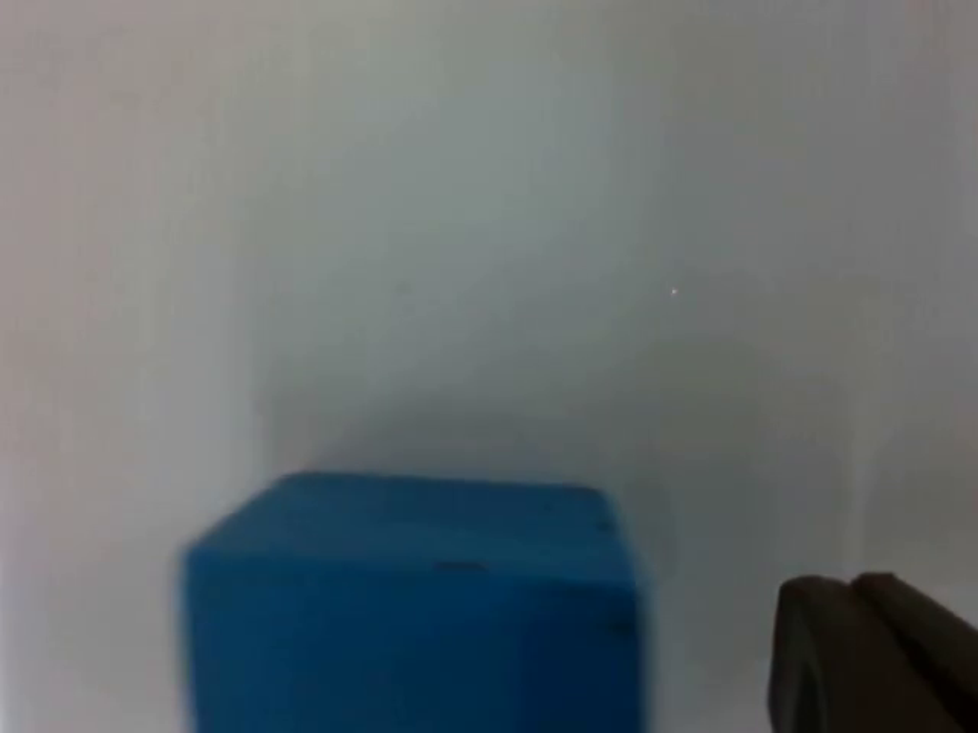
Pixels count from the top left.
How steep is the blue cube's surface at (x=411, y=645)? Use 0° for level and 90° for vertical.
2°

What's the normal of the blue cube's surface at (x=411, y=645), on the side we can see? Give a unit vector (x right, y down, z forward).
(-0.03, 0.03, -1.00)

